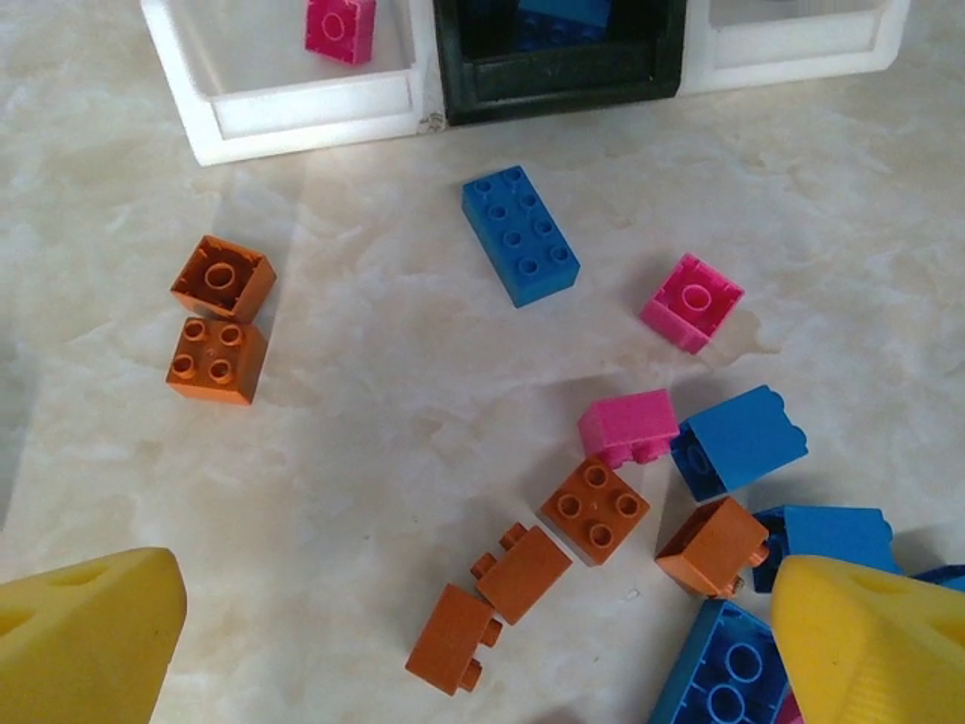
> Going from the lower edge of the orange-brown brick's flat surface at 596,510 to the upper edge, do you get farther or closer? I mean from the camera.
farther
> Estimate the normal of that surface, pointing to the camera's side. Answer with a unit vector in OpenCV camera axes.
x=0.03, y=-0.37, z=-0.93
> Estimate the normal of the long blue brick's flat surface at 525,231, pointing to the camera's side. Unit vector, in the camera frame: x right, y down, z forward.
x=0.04, y=-0.37, z=-0.93
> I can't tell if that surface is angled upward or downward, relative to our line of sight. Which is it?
upward
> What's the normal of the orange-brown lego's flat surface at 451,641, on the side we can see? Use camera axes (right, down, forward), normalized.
x=0.02, y=-0.37, z=-0.93
